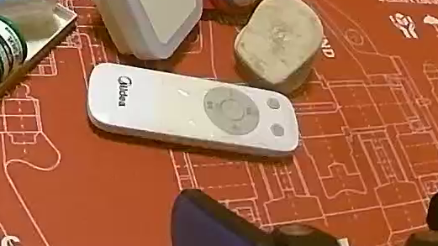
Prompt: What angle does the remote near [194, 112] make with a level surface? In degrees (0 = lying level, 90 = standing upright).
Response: 2°.

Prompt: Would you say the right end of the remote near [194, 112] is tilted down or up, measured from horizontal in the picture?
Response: Down.

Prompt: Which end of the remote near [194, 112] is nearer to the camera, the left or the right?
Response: Left.

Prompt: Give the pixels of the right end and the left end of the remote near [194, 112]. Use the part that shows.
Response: [301, 131] and [87, 92]

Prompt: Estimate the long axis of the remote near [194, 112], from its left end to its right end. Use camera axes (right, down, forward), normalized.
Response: x=0.94, y=0.18, z=0.29

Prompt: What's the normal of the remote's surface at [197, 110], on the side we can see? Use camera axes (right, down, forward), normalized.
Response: x=0.34, y=-0.54, z=-0.77

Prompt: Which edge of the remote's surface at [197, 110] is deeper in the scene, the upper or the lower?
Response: Upper.

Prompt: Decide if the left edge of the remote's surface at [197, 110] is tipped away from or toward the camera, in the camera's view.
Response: Toward.

